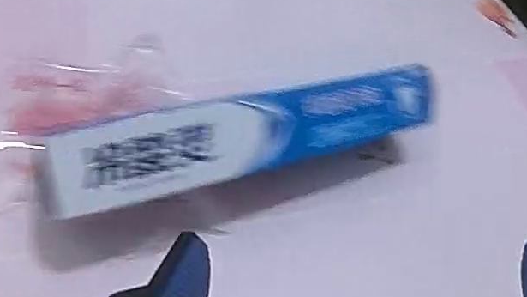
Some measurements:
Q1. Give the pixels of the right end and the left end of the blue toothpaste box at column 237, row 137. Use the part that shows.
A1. column 433, row 91 and column 42, row 183

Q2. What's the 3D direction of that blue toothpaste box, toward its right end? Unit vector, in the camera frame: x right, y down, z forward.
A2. x=0.88, y=-0.22, z=0.42

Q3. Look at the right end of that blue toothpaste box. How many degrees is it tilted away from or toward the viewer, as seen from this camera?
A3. 26° away from the viewer

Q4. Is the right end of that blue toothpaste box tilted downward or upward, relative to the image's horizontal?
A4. upward

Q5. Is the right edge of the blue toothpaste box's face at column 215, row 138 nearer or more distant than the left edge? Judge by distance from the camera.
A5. more distant

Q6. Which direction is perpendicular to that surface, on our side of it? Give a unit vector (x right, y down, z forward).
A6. x=0.43, y=0.02, z=-0.90

